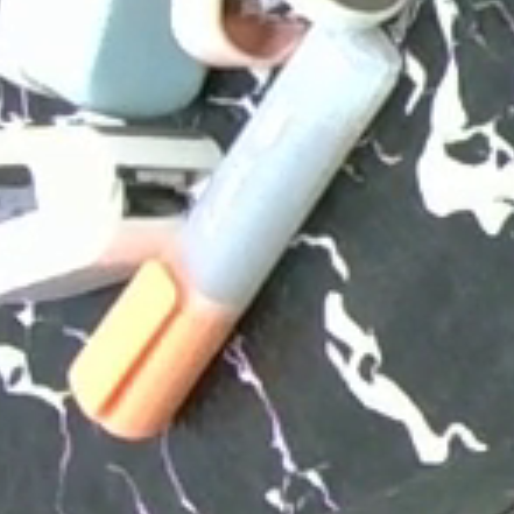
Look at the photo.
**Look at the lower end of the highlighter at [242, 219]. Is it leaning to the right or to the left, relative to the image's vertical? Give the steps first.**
Ends: lower [100, 428]; upper [372, 27]
Result: Left

